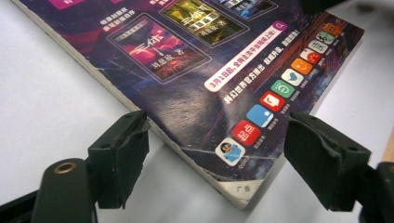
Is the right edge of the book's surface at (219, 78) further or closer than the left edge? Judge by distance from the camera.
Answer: Further.
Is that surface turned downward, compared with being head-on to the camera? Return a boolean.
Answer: False
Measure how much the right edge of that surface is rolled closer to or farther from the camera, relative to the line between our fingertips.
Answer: 5° farther.
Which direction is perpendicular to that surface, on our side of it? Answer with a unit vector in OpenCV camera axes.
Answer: [0.09, -0.51, -0.86]
